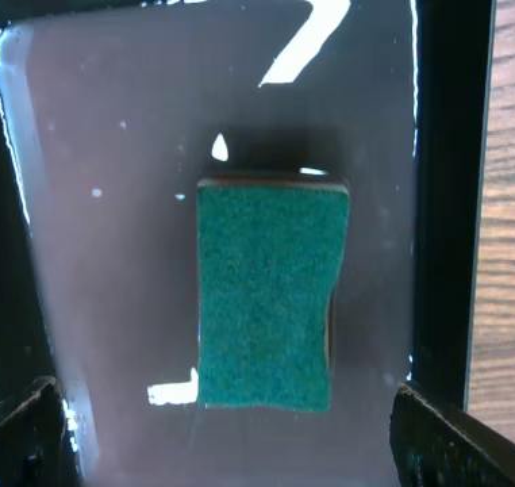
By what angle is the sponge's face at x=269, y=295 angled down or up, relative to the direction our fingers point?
8° up.
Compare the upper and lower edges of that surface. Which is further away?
Lower.
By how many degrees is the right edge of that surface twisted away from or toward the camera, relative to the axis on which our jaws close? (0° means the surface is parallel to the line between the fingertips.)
5° toward.
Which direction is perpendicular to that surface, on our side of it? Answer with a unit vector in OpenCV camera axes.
[-0.01, 0.28, -0.96]
